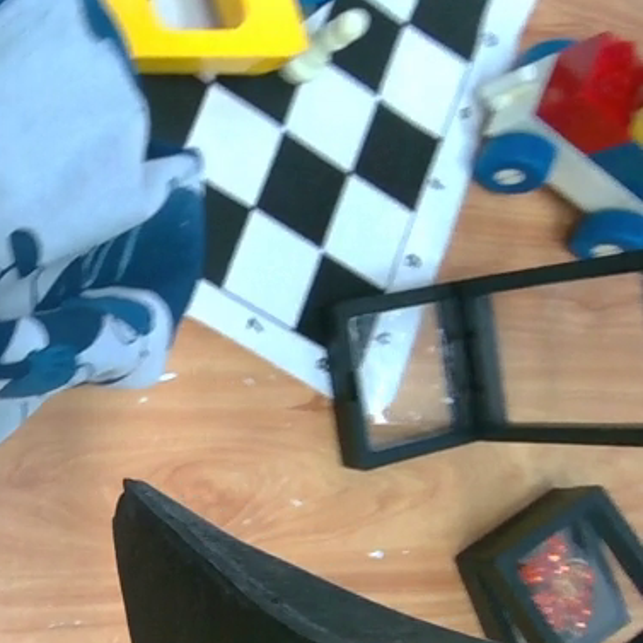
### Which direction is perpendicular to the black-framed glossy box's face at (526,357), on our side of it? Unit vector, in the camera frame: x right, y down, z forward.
(0.68, -0.11, -0.72)

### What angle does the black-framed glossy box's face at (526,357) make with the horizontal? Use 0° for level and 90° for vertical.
1°

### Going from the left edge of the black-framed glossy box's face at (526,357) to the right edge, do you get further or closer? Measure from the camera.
further

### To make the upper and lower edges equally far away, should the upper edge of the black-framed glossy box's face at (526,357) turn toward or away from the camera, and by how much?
turn it toward the camera by 6°

